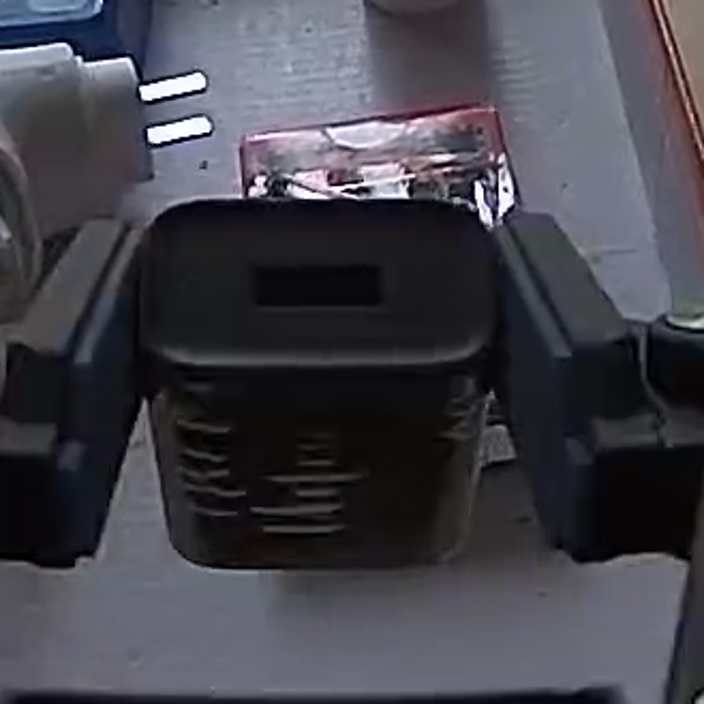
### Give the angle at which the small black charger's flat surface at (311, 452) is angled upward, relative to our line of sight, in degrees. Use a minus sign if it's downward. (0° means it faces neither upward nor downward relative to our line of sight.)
-41

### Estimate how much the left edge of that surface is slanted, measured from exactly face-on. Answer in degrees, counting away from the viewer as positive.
0

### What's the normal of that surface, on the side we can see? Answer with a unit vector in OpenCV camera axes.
[0.03, 0.60, -0.80]

